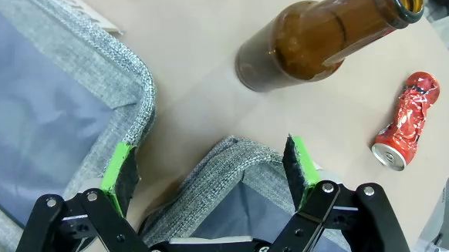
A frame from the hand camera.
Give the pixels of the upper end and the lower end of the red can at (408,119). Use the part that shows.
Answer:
(424,71) and (387,166)
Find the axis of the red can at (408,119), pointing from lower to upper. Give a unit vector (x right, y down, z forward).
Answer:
x=0.62, y=-0.76, z=0.19
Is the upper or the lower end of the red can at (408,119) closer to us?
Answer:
lower
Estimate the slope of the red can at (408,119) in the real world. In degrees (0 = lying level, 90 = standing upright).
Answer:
4 deg
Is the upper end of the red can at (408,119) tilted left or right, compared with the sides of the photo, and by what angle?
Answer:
right by 21 deg
